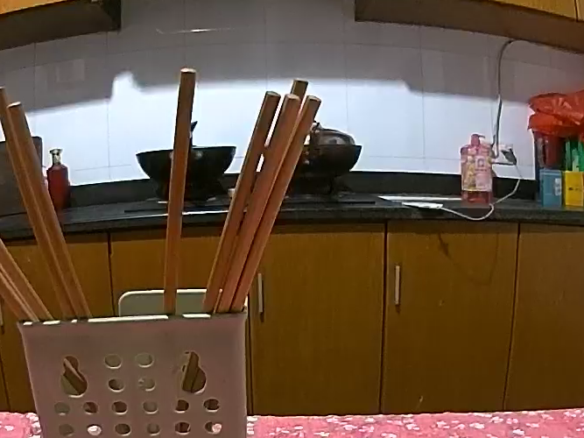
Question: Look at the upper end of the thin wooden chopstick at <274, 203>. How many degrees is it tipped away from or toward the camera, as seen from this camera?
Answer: 24° toward

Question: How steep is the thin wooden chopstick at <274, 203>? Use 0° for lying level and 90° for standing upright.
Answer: 62°

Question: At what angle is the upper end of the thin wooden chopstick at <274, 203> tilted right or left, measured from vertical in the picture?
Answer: 20° right

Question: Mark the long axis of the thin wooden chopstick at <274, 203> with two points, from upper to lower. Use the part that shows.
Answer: <314, 96> and <235, 310>

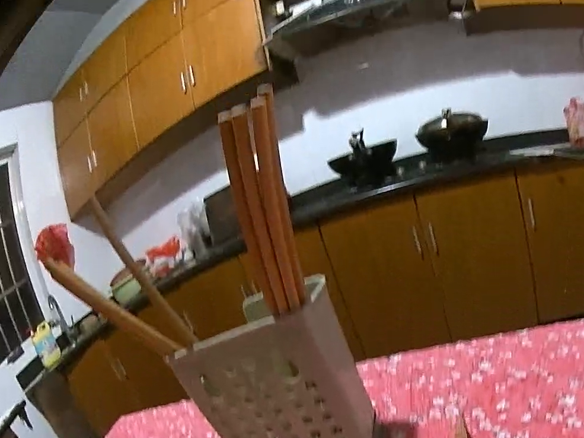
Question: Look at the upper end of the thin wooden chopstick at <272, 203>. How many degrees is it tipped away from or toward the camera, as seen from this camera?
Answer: 29° toward

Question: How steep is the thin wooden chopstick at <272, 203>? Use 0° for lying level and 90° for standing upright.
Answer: 61°

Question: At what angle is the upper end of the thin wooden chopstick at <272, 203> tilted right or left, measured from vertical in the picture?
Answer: 9° left

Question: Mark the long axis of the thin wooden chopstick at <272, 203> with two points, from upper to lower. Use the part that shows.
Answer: <260, 96> and <295, 310>

